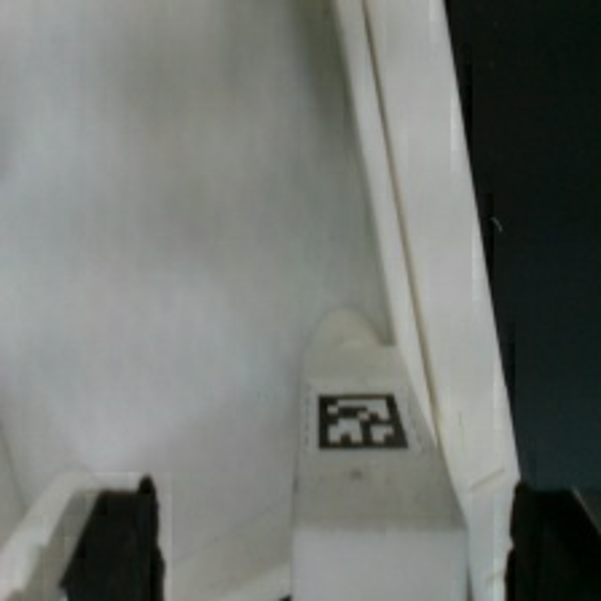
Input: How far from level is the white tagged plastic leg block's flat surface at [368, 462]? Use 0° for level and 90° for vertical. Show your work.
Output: Normal (right, down, forward): x=-0.03, y=-0.98, z=-0.20
Up: x=-0.03, y=0.22, z=-0.97
Result: 89°
